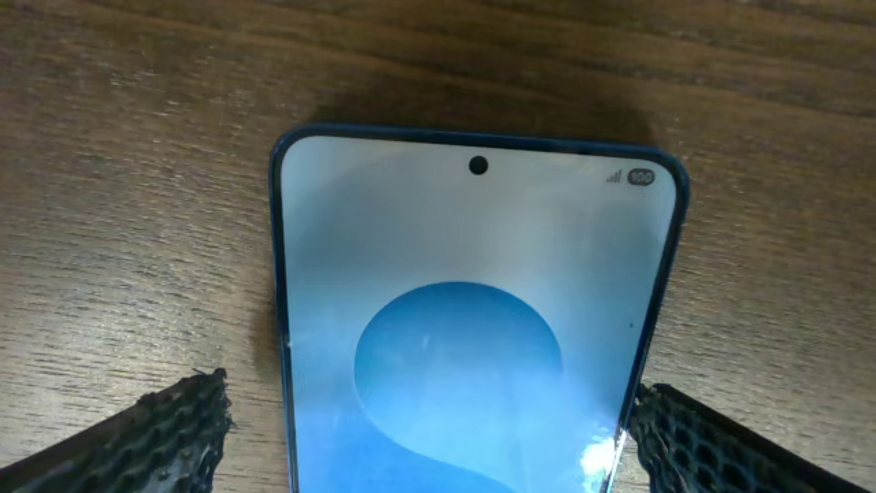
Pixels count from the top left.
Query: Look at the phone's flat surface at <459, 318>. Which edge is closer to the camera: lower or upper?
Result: Upper.
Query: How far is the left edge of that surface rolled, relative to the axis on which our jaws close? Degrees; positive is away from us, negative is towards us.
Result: 1
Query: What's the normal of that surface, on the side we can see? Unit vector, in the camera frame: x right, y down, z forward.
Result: [-0.01, 0.33, -0.94]
